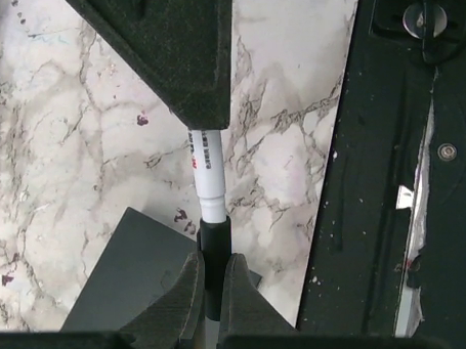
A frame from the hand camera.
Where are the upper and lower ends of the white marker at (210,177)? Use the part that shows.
(204,129) and (215,223)

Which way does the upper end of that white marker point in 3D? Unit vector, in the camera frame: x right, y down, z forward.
[-0.08, -0.90, -0.42]

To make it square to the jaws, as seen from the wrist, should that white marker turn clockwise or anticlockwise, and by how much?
turn it clockwise by 4°

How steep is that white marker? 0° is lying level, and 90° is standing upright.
40°

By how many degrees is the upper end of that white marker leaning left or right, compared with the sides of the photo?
left by 7°

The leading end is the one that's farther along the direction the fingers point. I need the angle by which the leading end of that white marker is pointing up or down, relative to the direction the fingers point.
up by 70°

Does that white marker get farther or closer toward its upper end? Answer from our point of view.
closer

